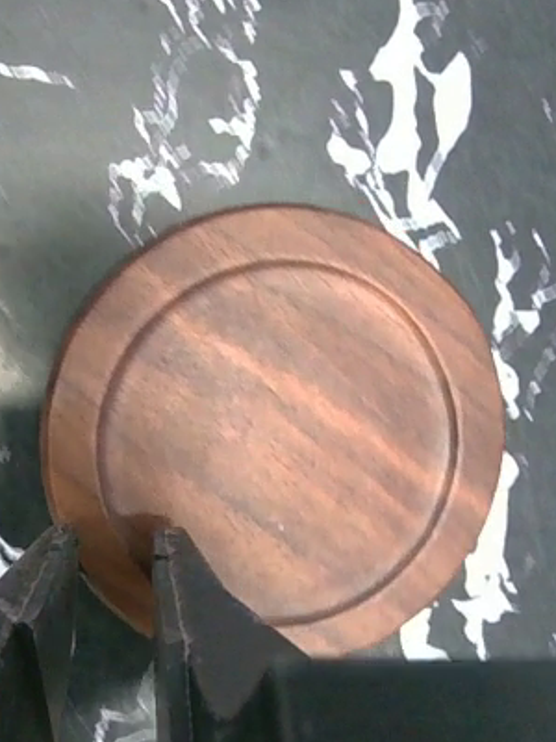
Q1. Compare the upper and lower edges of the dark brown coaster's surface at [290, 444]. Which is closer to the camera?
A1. Upper.

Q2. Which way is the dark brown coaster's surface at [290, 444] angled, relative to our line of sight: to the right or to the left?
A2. Right.

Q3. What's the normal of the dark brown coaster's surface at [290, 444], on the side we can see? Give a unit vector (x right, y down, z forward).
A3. x=0.22, y=0.11, z=-0.97

